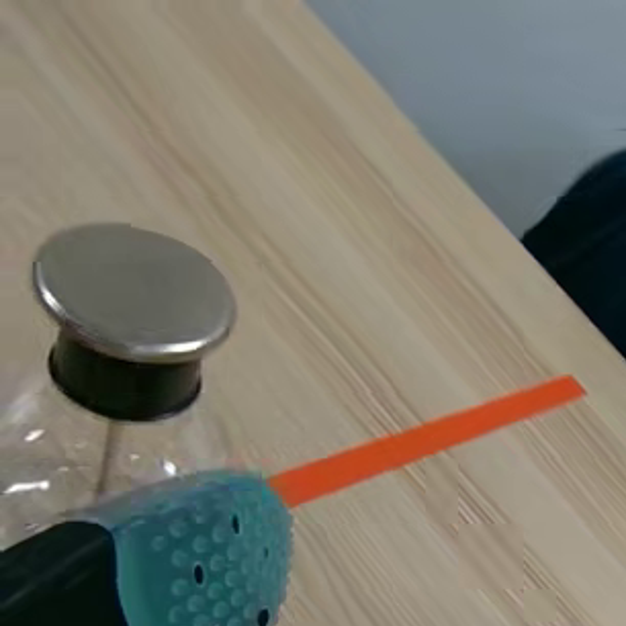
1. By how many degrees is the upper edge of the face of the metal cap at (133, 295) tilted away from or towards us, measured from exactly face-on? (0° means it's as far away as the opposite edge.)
45 deg away from us.
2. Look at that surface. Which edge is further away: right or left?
The right edge.
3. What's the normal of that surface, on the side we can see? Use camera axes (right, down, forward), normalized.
(0.27, -0.68, -0.68)
